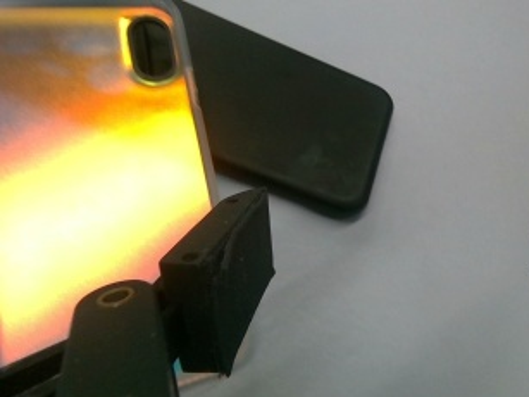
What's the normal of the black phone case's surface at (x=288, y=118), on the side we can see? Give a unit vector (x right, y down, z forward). (0.06, -0.42, -0.91)
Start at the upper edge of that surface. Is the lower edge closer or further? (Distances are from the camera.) Closer.
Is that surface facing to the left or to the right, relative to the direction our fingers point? Right.
